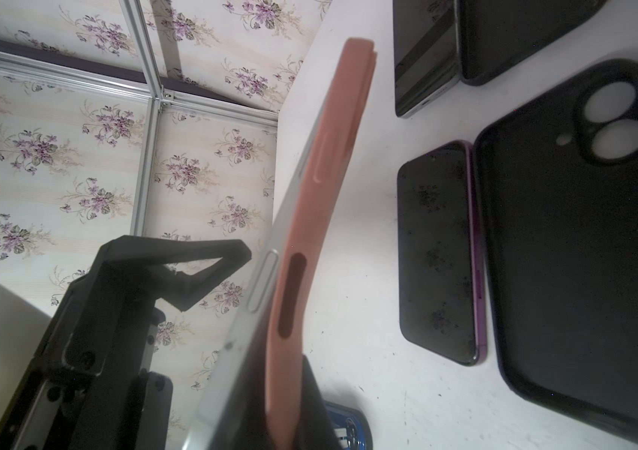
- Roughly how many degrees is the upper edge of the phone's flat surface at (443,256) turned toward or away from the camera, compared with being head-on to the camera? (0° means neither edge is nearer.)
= away by 2°
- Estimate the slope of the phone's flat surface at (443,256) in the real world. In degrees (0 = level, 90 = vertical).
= 2°
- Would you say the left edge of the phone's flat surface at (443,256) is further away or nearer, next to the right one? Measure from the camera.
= further away
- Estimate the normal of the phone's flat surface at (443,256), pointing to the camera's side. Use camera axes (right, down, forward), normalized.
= [-0.91, -0.08, -0.41]
